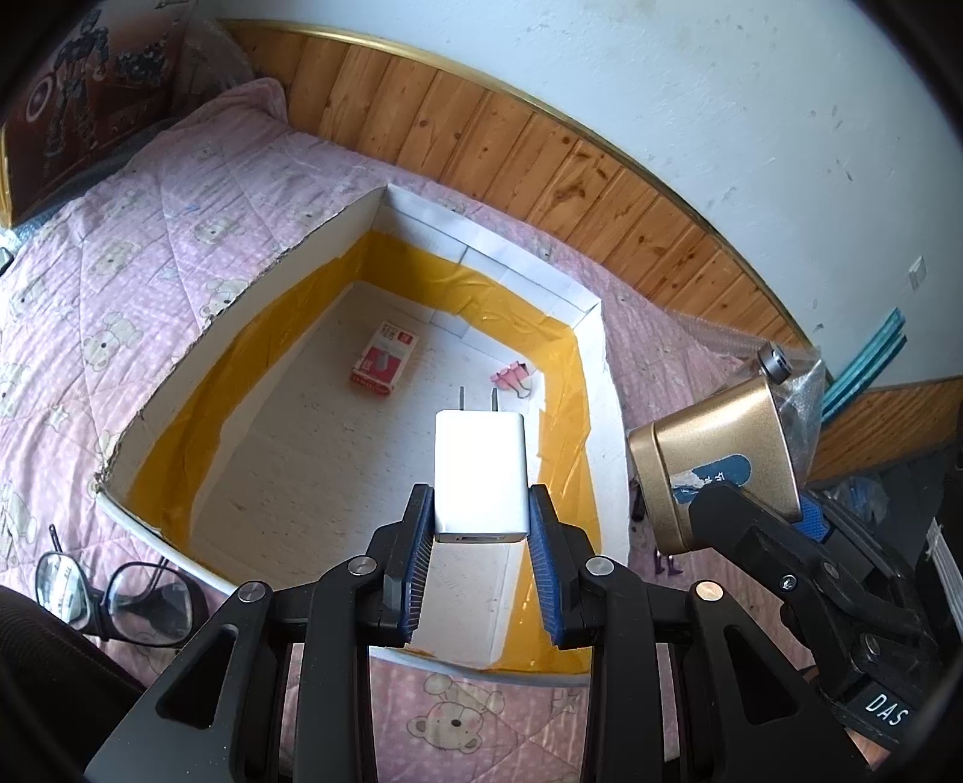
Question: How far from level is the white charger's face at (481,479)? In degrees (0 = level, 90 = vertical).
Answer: 25°

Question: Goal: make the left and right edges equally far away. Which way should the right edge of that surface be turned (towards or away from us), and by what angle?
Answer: turn it towards us by 3°

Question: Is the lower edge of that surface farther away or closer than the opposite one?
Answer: closer

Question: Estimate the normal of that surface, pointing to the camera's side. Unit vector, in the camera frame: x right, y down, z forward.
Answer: x=0.05, y=-0.48, z=-0.87

